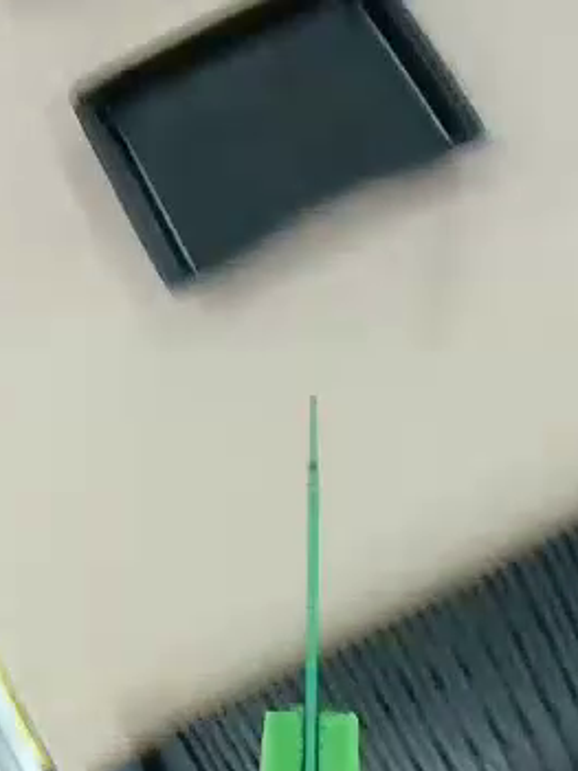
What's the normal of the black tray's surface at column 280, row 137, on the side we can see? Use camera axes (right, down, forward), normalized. [-0.09, -0.06, -0.99]
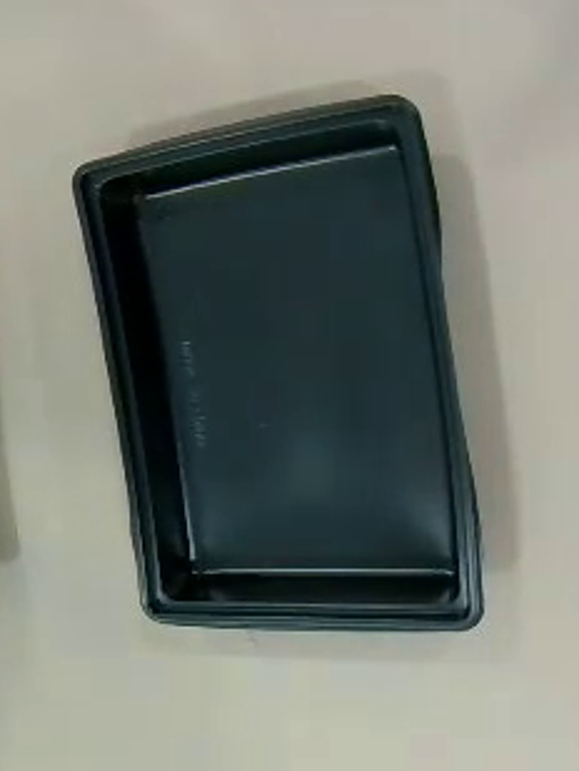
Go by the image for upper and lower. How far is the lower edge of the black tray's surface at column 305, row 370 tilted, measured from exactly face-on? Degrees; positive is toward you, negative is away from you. -5
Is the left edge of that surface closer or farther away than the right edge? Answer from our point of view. farther away
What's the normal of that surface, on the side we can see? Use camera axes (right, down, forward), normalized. [-0.29, 0.10, -0.95]
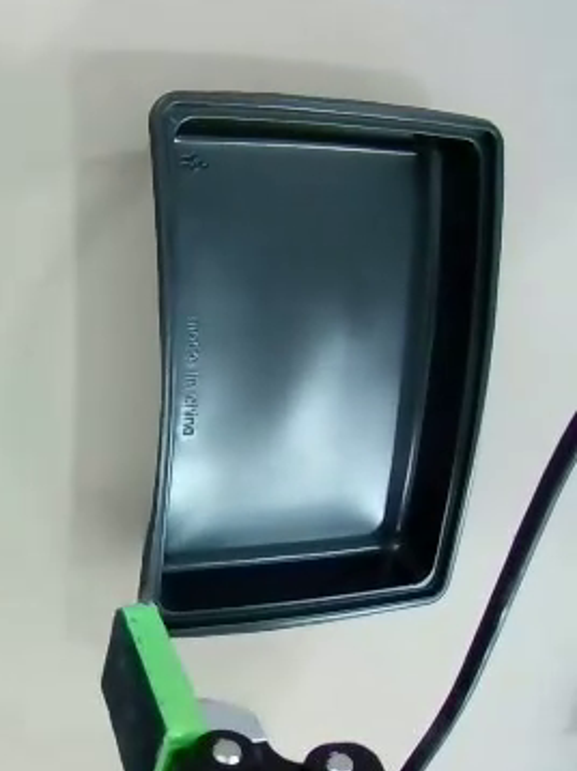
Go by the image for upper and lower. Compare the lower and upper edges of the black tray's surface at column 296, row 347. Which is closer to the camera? the upper edge
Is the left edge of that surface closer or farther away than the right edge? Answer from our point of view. closer
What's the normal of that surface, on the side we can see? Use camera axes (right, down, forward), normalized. [0.40, 0.29, -0.87]
